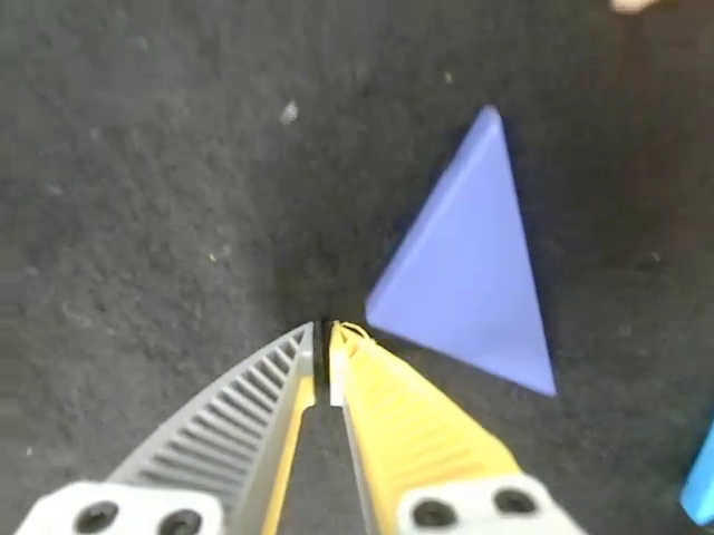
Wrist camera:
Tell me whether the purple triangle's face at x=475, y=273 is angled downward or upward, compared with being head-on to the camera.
Downward
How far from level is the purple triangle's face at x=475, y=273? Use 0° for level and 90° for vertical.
1°
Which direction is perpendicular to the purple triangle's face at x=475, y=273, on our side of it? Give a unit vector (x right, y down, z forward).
(0.06, 0.50, -0.86)
